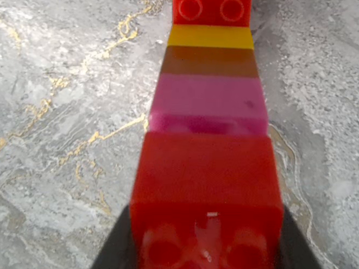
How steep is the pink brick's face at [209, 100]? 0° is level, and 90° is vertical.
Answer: 83°
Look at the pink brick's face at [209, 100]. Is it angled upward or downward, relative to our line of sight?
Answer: up
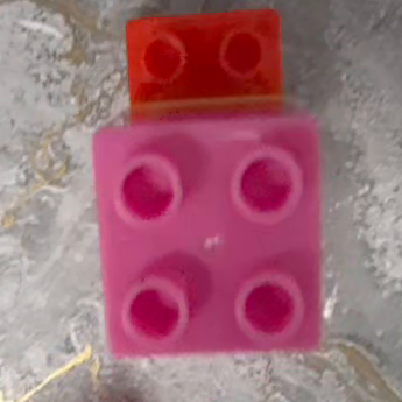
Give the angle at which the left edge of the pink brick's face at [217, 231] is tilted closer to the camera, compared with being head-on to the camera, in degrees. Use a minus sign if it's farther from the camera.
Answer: 3
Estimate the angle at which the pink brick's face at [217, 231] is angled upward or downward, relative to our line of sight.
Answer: 9° down
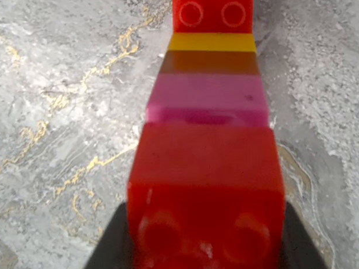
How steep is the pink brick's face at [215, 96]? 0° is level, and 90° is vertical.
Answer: 85°
